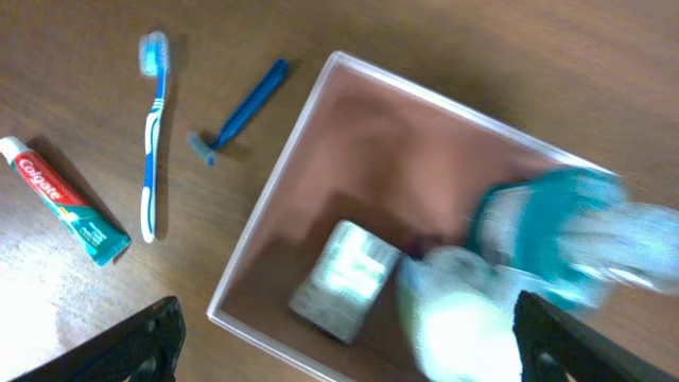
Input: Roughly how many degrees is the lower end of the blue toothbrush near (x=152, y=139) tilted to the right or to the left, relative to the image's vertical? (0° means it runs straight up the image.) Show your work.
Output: Ends: lower (x=146, y=242); upper (x=160, y=31)
Result: 4 degrees left
